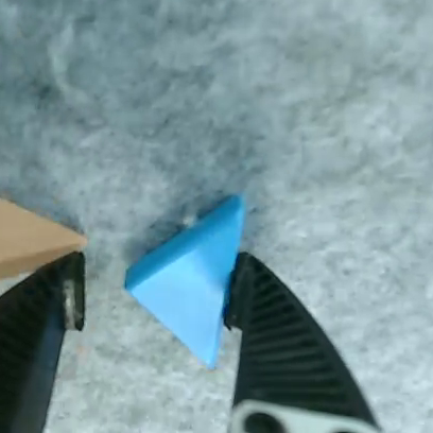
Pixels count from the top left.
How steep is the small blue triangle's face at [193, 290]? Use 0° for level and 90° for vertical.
2 deg
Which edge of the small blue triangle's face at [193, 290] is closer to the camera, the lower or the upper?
Upper
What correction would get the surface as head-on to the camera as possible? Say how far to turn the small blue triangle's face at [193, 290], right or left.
Turn it 7 deg left
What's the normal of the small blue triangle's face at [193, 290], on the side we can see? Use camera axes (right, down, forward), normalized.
(0.15, 0.50, -0.85)
